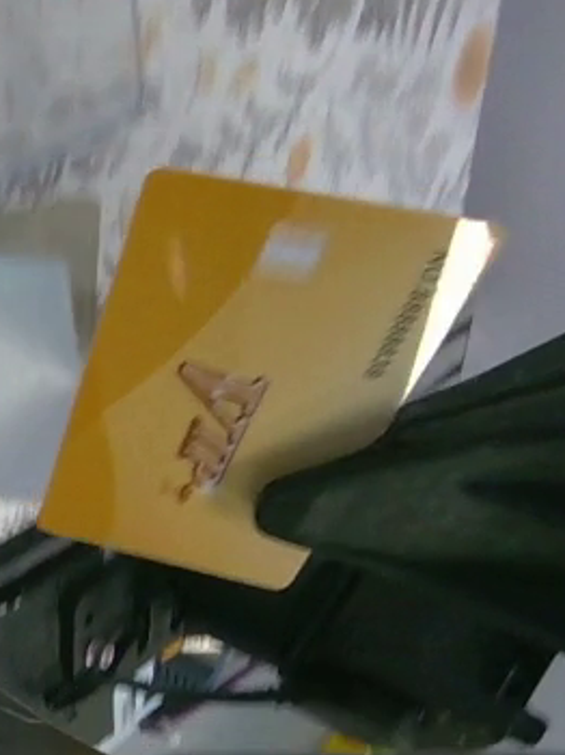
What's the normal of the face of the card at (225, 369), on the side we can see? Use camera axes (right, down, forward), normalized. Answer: [0.09, 0.45, -0.89]
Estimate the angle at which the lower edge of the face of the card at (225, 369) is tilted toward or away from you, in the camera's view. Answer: Away by 26 deg
